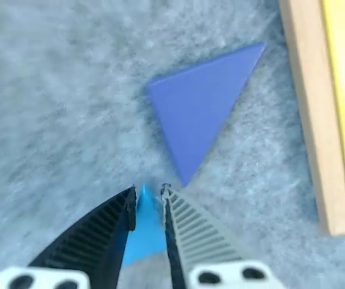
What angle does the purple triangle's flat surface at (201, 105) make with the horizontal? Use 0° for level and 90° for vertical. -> 2°.
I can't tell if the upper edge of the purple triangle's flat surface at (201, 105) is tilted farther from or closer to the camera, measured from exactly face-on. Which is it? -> Closer.
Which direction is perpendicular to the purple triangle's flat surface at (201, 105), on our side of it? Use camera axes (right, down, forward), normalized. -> x=0.01, y=0.39, z=-0.92
